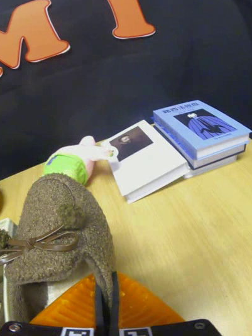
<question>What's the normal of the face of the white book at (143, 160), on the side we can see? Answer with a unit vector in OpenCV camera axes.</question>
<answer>x=-0.44, y=-0.64, z=-0.63</answer>
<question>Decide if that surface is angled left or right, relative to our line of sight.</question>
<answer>left</answer>
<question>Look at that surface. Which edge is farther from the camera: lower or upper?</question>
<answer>upper</answer>
